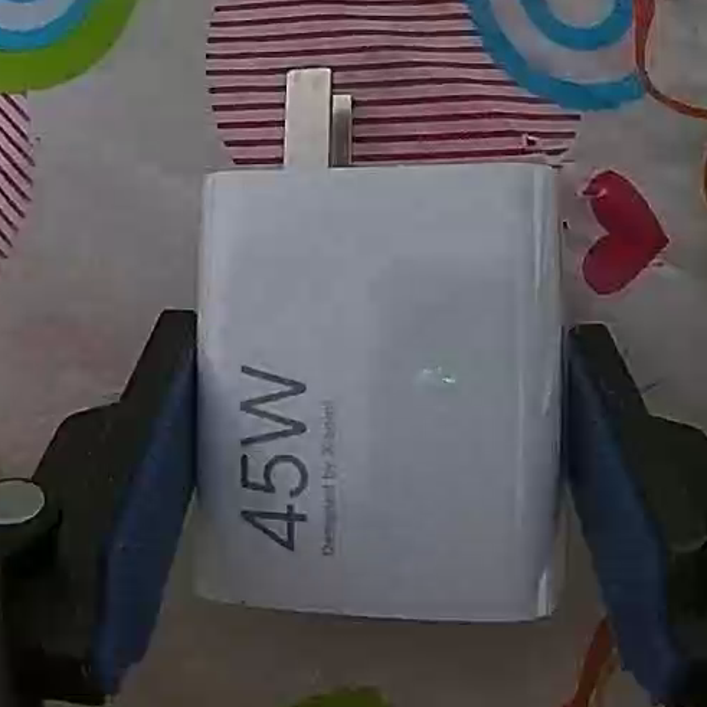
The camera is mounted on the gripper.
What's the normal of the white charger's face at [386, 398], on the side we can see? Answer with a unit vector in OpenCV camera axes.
[-0.20, 0.00, -0.98]
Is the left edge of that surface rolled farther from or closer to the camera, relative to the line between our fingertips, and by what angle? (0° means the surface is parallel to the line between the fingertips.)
11 degrees farther
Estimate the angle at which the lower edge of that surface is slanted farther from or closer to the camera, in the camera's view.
3 degrees farther
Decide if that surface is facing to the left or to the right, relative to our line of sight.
left
